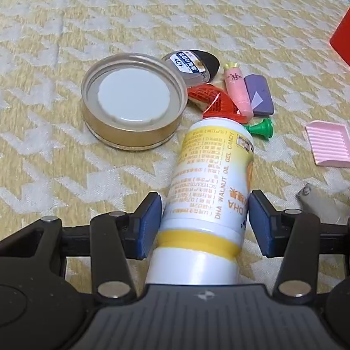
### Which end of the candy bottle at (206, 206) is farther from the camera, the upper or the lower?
The upper end.

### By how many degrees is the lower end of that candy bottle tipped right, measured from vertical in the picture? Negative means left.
-10

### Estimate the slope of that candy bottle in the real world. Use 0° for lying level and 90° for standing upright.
1°.

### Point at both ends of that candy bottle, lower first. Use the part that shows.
(190, 294) and (221, 117)

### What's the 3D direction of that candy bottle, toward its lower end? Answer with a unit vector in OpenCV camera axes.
[-0.21, 0.84, -0.50]

